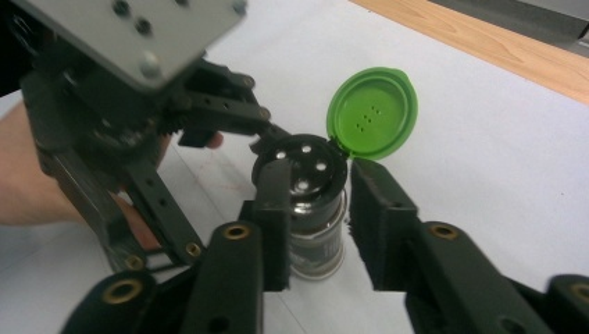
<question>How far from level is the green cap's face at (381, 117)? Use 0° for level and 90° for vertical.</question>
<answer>32°.</answer>
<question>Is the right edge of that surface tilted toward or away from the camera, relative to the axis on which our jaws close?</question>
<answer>Toward.</answer>
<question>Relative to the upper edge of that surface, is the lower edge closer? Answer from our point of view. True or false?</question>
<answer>True.</answer>
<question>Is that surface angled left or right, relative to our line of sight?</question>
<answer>Left.</answer>
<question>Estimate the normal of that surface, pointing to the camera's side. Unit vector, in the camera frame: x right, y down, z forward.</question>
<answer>x=-0.48, y=-0.15, z=-0.87</answer>
